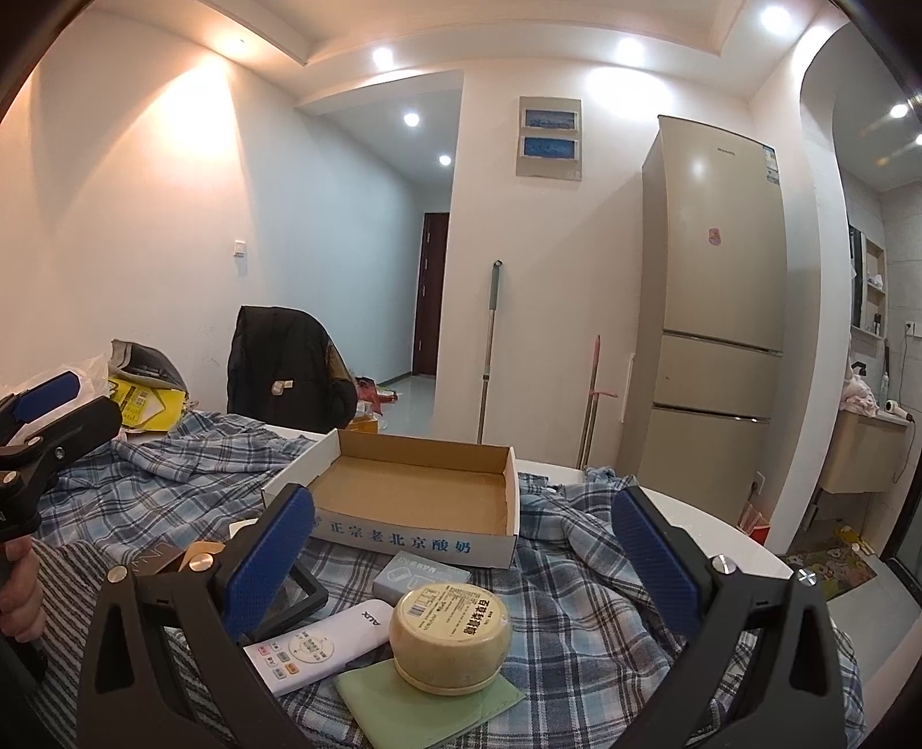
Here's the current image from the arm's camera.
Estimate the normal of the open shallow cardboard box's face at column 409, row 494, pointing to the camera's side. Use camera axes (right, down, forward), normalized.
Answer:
(0.07, -0.97, -0.25)
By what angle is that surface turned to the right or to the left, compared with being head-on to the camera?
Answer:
1° right
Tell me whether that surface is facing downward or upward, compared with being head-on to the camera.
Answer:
Up
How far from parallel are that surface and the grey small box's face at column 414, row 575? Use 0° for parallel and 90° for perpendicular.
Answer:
4°
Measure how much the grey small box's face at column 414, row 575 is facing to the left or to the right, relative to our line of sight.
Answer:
3° right
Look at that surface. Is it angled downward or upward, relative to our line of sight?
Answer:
Up
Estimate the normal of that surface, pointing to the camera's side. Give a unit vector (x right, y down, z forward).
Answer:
(0.10, -0.98, -0.18)
